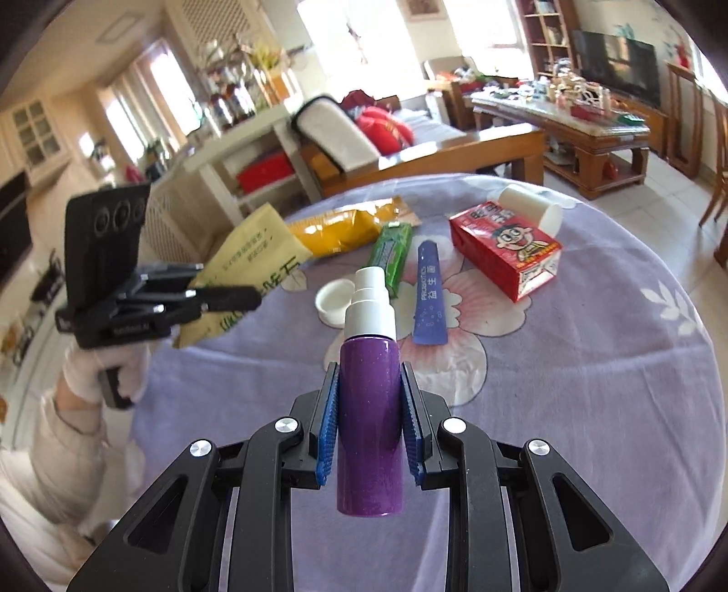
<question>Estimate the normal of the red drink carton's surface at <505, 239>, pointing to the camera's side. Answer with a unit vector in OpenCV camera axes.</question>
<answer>(-0.35, -0.64, -0.69)</answer>
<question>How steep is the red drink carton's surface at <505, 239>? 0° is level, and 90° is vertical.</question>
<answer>1 degree</answer>
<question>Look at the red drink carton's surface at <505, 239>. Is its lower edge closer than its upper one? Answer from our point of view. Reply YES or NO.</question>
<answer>YES</answer>
